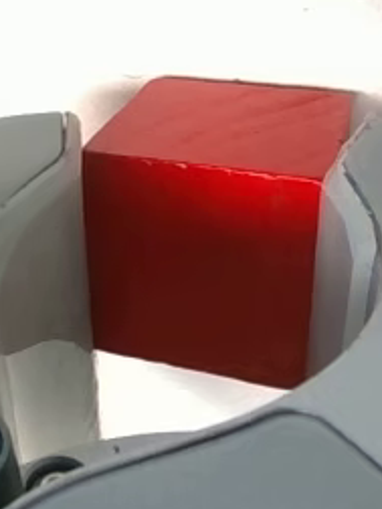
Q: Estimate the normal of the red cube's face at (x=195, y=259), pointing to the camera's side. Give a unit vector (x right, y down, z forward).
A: (-0.25, 0.35, -0.90)
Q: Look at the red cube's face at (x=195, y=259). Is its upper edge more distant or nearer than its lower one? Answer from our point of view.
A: Nearer
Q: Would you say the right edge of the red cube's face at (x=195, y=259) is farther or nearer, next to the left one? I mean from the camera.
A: Nearer
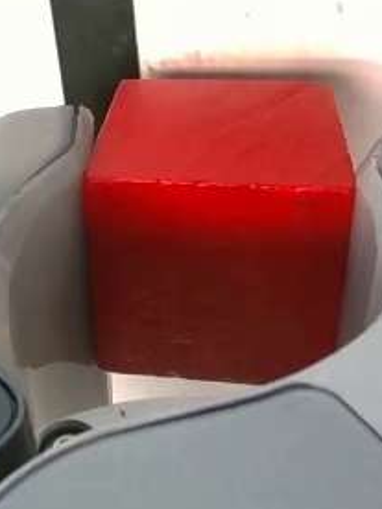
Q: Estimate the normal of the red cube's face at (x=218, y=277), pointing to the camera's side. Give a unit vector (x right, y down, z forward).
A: (-0.06, 0.50, -0.87)
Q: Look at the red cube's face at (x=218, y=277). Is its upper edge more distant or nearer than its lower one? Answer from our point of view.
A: Nearer
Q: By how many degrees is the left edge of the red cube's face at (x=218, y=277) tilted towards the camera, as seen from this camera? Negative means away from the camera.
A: -2
